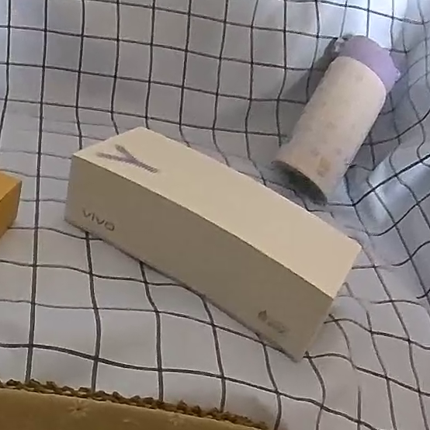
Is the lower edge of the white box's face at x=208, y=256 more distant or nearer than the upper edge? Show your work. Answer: Normal (right, down, forward): x=-0.39, y=0.29, z=-0.87
Result: more distant
